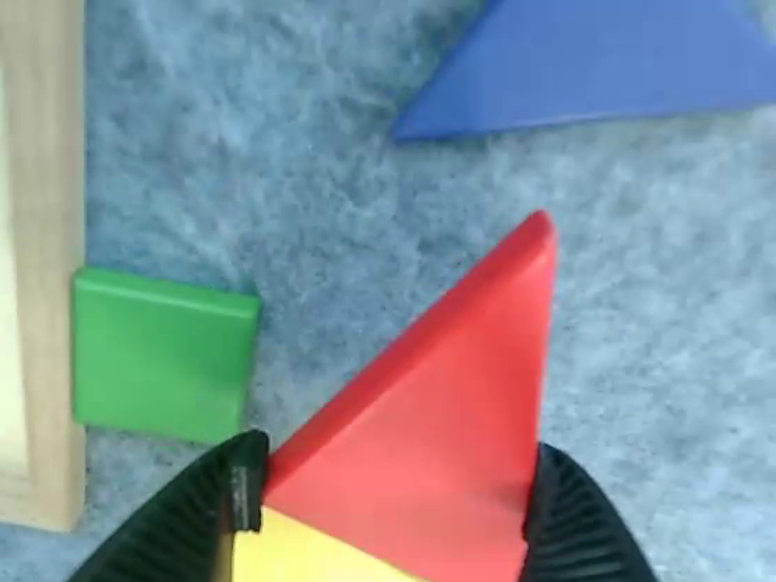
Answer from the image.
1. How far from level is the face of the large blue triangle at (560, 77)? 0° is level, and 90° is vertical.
2°.
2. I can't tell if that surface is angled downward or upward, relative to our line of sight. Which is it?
Downward.
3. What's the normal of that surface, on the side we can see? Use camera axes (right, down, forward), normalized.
x=0.02, y=0.44, z=-0.90
